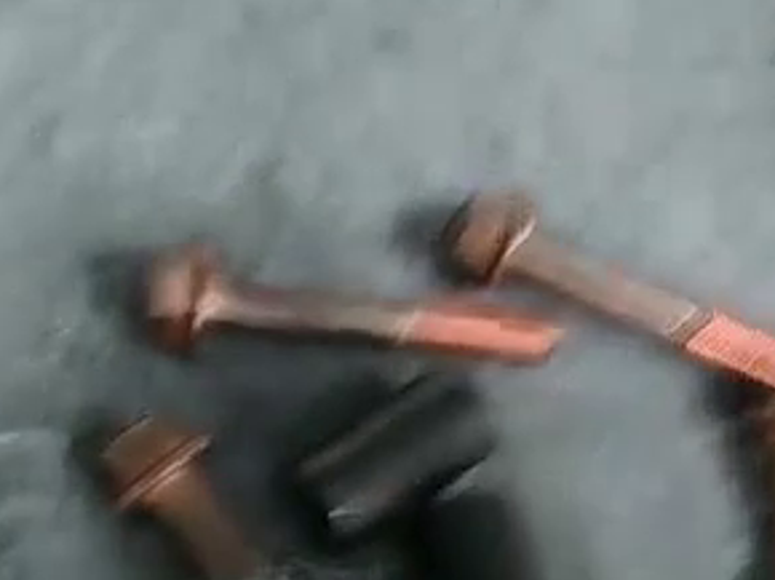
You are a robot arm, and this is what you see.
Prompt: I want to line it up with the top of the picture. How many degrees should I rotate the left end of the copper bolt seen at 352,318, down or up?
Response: Turn it down by 7 degrees.

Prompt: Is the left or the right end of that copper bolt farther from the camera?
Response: Right.

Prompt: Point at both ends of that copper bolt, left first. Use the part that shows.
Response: 146,294 and 561,342

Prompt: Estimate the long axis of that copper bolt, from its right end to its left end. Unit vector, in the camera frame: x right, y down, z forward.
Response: (-0.94, -0.12, -0.33)

